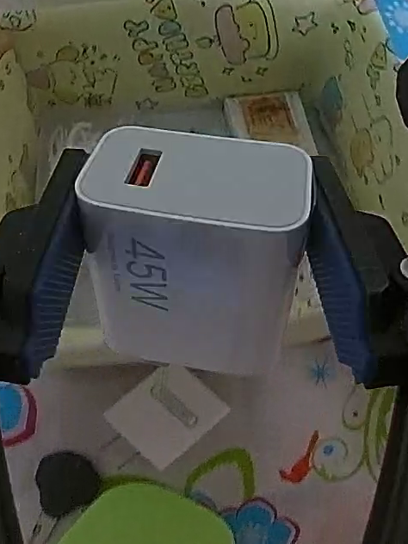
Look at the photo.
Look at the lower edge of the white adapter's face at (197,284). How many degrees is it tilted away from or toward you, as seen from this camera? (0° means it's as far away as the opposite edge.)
away from me by 46 degrees
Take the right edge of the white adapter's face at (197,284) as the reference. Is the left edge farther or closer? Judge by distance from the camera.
farther
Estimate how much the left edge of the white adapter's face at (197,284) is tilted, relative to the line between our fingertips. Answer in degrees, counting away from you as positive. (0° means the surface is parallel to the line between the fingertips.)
12
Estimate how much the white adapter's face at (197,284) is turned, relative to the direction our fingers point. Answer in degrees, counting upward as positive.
-3
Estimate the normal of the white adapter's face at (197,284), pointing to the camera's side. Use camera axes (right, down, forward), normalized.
x=-0.18, y=0.69, z=-0.71
